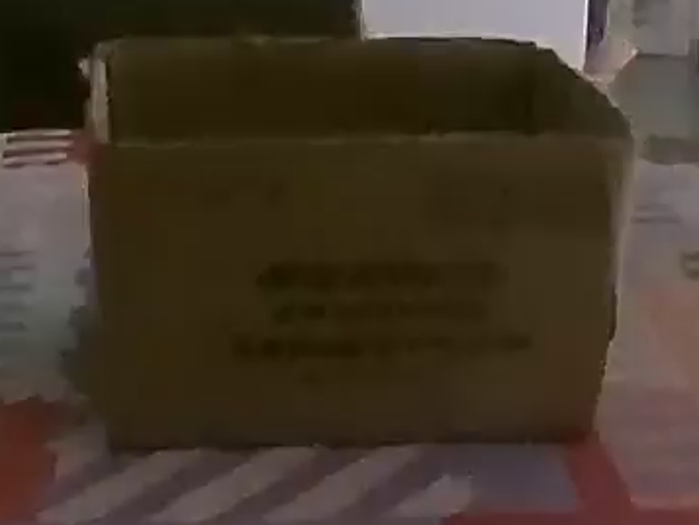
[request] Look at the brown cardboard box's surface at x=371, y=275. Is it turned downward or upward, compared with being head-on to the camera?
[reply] Down
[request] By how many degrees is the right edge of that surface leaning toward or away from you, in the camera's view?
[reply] Away by 9 deg
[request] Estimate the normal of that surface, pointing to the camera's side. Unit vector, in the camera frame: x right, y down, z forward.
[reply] [0.13, 0.46, -0.88]
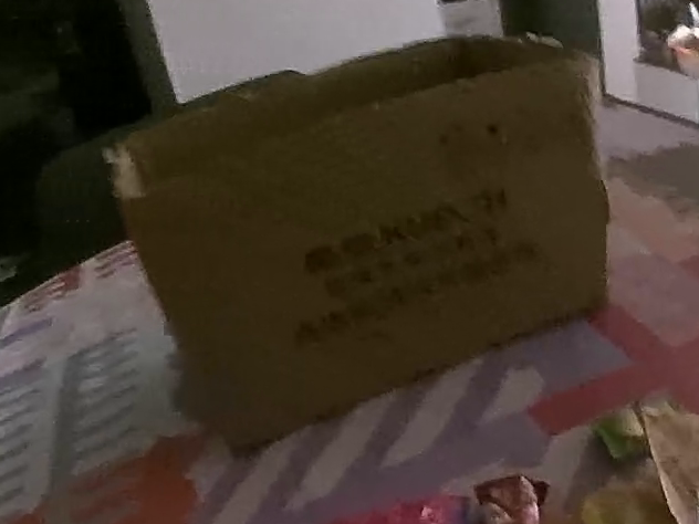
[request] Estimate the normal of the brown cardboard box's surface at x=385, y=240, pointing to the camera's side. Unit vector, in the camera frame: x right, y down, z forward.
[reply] [0.29, 0.38, -0.88]
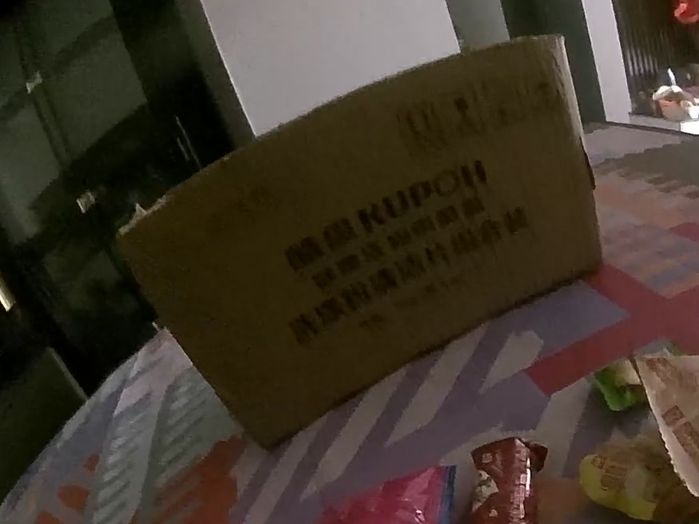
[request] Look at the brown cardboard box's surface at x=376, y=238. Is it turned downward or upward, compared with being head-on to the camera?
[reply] Down
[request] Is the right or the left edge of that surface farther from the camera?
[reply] Right
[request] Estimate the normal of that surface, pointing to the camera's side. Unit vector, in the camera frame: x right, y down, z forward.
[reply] [0.18, 0.29, -0.94]
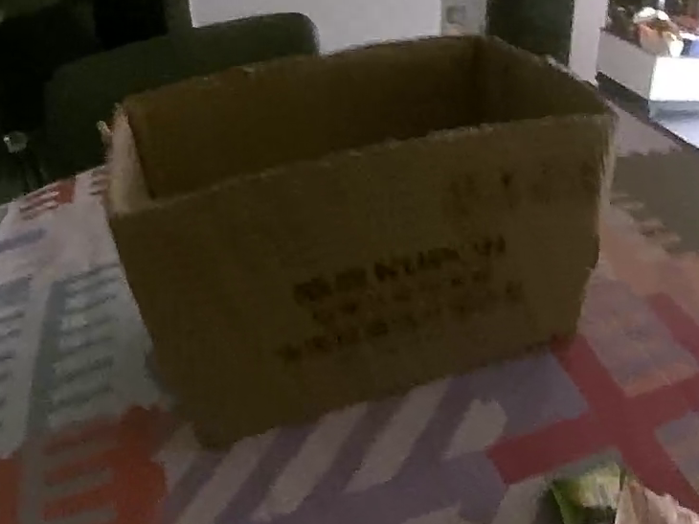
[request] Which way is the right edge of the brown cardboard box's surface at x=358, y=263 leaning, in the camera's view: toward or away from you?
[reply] Away
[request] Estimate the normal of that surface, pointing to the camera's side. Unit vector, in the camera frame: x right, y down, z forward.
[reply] [0.27, 0.57, -0.78]
